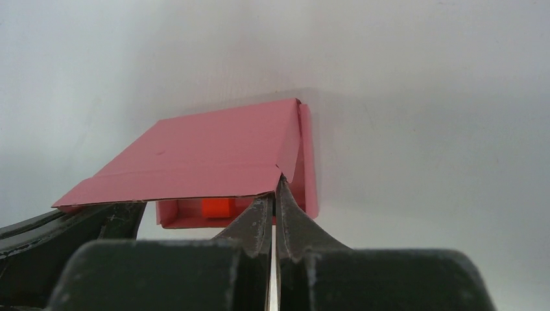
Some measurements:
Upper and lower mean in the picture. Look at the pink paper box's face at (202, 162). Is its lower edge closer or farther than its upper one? Closer
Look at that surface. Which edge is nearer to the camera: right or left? The right edge
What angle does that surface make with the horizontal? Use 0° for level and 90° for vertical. 56°
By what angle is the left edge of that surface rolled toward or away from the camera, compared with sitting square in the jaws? 11° away from the camera
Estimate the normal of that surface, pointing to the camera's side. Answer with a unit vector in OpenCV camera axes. (-0.19, -0.87, -0.46)
